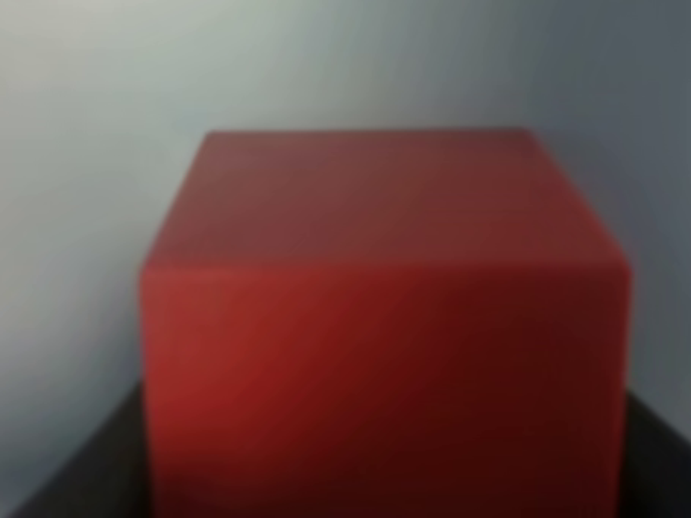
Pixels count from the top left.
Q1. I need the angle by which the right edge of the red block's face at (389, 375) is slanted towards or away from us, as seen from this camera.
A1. Away by 6°.

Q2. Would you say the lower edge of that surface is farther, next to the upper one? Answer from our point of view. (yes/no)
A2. Yes.

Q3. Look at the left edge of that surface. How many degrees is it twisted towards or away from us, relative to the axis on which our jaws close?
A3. 0°.

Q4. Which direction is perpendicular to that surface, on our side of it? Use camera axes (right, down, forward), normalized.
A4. (0.05, 0.38, -0.92)

